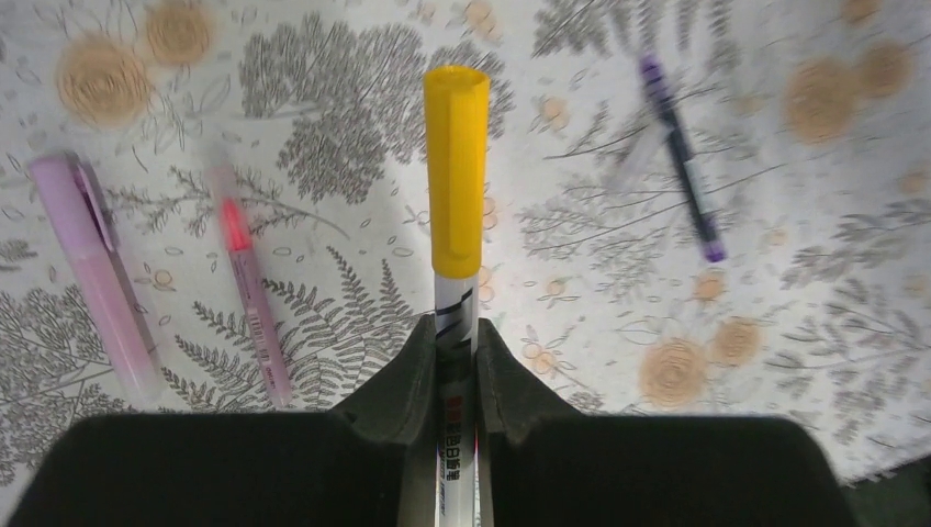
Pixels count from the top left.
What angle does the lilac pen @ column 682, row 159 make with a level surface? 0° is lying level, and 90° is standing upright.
1°
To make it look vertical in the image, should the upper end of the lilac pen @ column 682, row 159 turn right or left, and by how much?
turn it 19° right
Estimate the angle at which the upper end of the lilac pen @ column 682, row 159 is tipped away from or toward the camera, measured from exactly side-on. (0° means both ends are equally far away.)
6° toward
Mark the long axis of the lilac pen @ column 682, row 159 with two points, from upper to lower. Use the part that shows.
column 646, row 54 and column 717, row 261
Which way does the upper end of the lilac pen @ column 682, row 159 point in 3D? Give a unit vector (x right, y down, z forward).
x=-0.39, y=-0.91, z=-0.13
